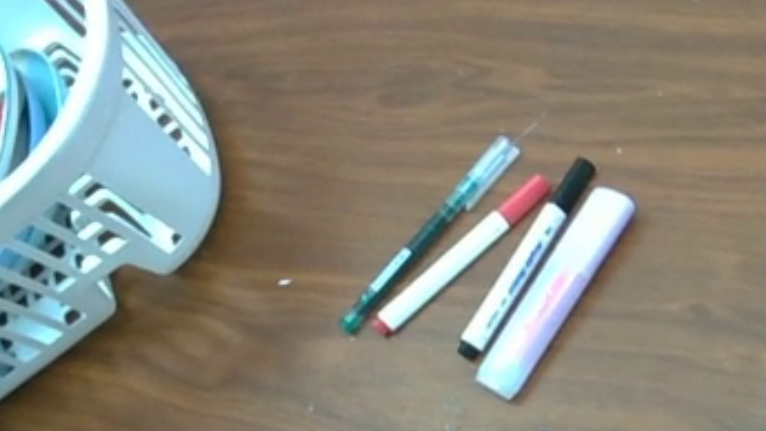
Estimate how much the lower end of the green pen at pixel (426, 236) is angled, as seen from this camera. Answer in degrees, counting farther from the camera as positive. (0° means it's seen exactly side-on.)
-8
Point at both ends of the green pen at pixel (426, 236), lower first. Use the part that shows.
(342, 327) and (514, 141)
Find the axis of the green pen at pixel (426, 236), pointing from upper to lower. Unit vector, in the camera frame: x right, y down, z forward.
x=-0.67, y=0.73, z=-0.11
